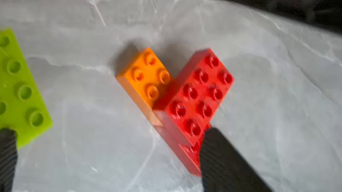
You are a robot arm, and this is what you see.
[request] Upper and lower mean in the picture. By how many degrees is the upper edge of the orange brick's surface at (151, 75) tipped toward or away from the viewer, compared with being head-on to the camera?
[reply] 4 degrees away.
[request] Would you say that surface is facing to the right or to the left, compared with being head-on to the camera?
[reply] Right.
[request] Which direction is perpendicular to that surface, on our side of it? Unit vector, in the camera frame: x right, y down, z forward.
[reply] x=0.51, y=-0.02, z=-0.86
